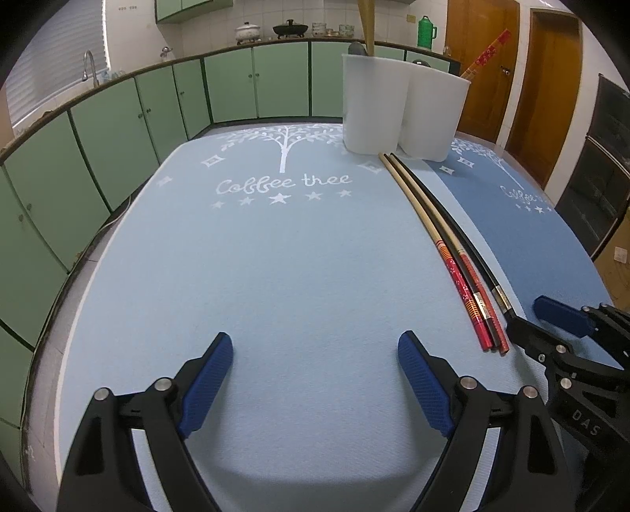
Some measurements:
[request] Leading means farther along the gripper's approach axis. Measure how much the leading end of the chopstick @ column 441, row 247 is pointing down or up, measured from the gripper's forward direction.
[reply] Up by 37°.
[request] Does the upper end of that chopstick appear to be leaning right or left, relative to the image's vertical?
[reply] Left.
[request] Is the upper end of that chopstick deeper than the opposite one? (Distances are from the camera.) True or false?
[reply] True.
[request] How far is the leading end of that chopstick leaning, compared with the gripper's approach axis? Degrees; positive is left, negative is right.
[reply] 8
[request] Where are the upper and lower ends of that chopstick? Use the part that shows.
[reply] column 379, row 153 and column 487, row 349
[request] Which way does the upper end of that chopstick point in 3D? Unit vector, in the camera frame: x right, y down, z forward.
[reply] x=-0.12, y=-0.75, z=0.65
